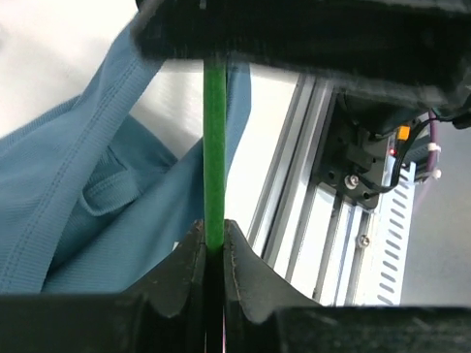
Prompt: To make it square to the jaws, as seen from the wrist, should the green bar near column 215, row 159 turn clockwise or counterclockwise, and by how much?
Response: 0°.

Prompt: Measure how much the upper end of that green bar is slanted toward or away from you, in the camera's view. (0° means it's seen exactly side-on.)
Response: 6° toward me.

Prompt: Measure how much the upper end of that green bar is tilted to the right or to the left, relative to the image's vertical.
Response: 1° to the left.

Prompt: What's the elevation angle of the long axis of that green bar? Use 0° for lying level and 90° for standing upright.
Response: 24°.

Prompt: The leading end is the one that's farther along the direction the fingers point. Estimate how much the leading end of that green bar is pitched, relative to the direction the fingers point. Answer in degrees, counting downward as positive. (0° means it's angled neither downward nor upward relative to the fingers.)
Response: -49

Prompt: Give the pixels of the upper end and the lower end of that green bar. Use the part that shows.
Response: column 214, row 62 and column 216, row 254

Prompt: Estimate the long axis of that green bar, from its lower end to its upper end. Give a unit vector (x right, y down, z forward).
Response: [0.00, -0.99, -0.14]

